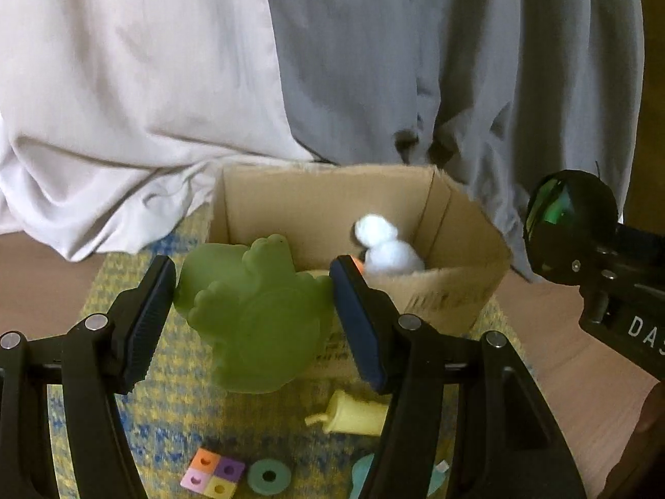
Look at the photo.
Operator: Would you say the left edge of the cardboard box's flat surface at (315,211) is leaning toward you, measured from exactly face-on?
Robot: yep
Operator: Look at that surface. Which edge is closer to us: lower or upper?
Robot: upper
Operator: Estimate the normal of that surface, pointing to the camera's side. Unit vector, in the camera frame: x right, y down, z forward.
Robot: [0.19, 0.64, -0.75]
